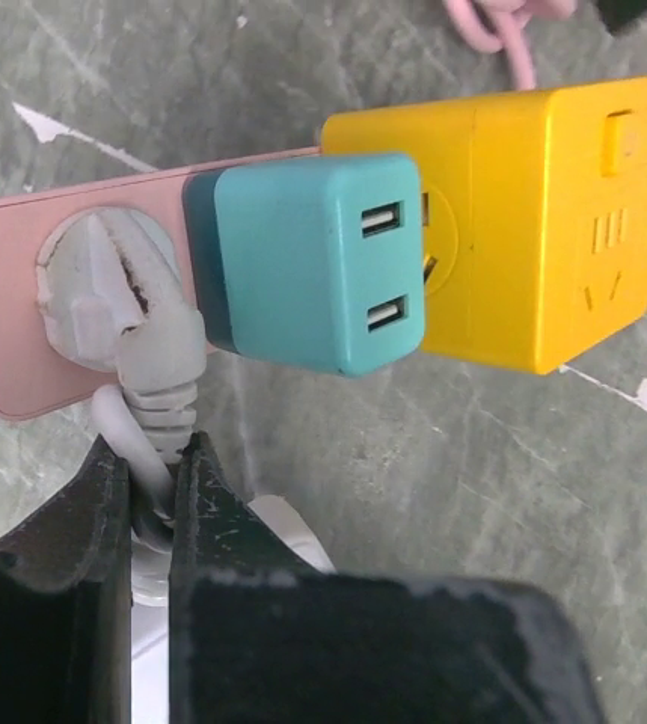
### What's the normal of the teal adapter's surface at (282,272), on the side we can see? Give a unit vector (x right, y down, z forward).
x=-0.58, y=0.28, z=-0.76

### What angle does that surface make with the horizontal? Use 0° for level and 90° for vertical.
50°.

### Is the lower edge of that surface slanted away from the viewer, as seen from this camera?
Yes.

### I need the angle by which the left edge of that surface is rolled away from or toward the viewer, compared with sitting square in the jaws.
46° away from the viewer.

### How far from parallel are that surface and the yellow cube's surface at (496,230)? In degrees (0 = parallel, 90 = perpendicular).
3°.

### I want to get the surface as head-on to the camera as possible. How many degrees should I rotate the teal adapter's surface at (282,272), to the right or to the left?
Turn it 39° to the right.

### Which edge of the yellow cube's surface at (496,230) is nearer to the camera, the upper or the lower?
The upper edge.

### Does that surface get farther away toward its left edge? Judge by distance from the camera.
Yes.

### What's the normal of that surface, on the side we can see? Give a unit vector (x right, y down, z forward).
x=-0.61, y=0.29, z=-0.73

